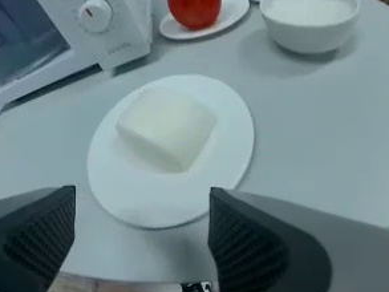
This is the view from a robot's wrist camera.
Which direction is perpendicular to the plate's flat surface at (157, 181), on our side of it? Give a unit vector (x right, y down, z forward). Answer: x=-0.22, y=-0.48, z=-0.85
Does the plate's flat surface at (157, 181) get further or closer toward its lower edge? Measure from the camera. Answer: closer
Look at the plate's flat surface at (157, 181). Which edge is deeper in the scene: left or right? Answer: left
